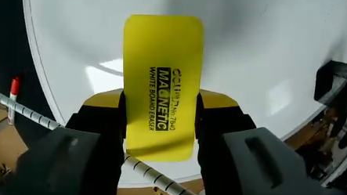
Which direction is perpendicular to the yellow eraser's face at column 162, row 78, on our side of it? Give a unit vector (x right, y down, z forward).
[0.12, 0.33, -0.94]
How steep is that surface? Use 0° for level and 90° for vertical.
6°
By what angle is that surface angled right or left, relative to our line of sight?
3° right
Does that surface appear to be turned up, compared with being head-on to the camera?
nope
